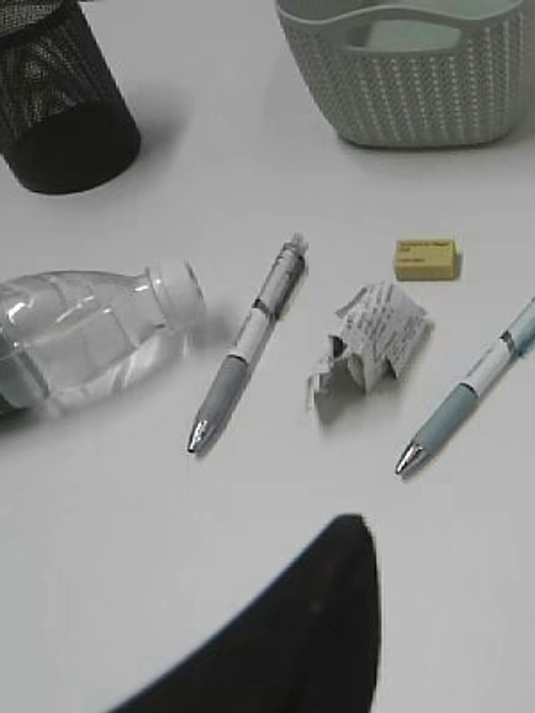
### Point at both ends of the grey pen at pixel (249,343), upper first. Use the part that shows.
(304,236) and (193,453)

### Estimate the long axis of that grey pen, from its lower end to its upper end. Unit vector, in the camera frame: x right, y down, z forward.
x=0.35, y=-0.76, z=0.54

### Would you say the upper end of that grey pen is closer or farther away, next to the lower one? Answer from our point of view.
farther away

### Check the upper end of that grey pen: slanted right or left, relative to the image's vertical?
right

